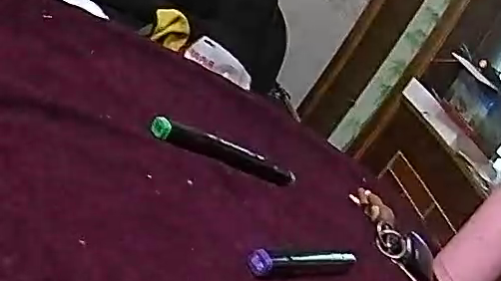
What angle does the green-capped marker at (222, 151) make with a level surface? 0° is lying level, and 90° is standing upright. 1 degree
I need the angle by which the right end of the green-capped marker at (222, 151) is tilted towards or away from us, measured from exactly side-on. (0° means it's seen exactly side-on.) 46 degrees away from us
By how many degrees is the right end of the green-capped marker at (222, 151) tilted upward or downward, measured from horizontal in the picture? 22 degrees downward
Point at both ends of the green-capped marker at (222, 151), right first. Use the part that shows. (293, 182) and (149, 123)
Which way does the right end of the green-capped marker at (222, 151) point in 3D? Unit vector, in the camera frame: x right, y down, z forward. x=0.63, y=0.25, z=0.74
